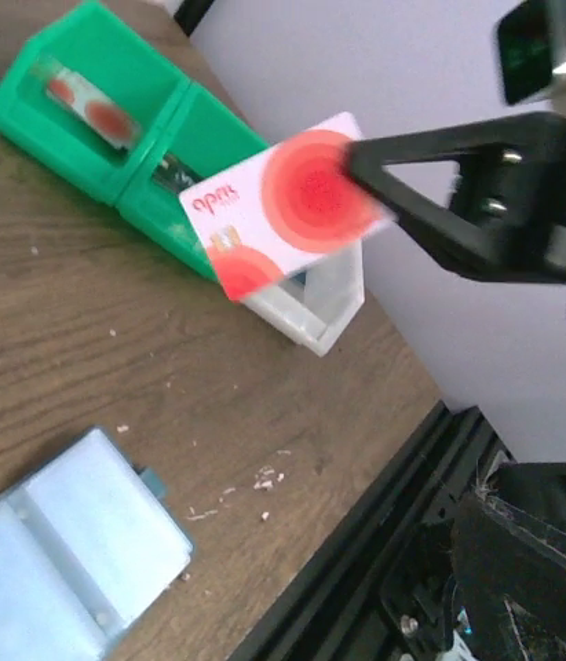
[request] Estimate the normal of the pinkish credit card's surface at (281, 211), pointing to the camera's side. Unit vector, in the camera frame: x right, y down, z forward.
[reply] x=0.17, y=0.09, z=-0.98
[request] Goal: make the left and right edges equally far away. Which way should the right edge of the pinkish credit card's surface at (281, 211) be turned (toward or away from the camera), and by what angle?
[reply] turn it 10 degrees toward the camera
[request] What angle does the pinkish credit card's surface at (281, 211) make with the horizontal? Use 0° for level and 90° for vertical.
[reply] 54 degrees
